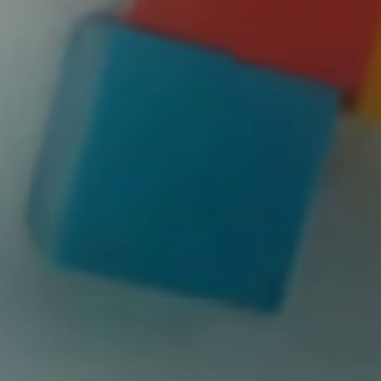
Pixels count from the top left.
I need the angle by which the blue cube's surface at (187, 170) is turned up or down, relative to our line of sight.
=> 6° down
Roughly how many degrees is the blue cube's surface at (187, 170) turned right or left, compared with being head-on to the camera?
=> 10° right
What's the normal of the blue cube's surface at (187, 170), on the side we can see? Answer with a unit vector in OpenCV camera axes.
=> [0.17, 0.11, -0.98]
